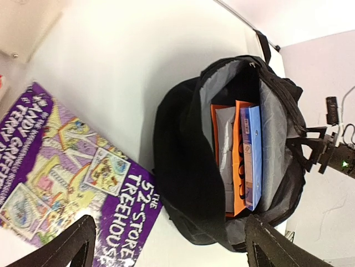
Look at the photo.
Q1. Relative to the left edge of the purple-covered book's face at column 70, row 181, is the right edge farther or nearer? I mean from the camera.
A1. Farther

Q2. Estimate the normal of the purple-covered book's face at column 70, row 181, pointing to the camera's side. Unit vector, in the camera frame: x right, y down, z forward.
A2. [0.65, -0.09, -0.76]

